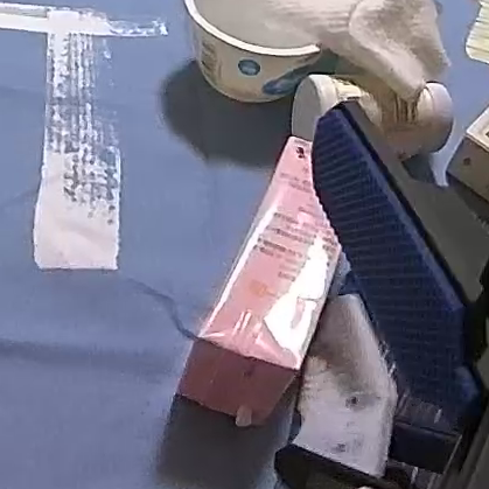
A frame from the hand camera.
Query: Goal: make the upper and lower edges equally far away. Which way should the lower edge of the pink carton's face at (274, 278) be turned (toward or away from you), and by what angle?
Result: Turn it away from me by 35 deg
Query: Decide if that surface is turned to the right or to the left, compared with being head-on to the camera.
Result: To the right
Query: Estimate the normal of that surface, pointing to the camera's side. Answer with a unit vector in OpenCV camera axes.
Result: (0.23, -0.59, -0.77)
